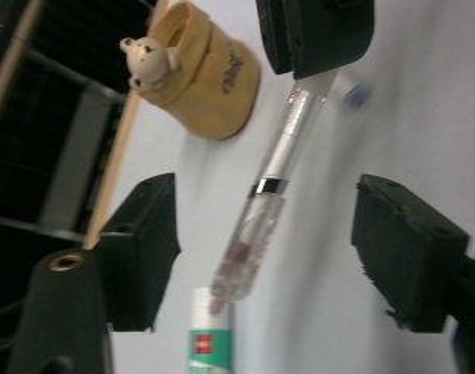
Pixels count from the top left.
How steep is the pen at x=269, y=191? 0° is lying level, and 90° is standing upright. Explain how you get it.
Ends: lower x=220, y=316; upper x=317, y=63
Axis, upper to lower (right, down, forward): [-0.32, 0.91, 0.27]
Up: [-0.70, -0.31, -0.64]
Result: 13°
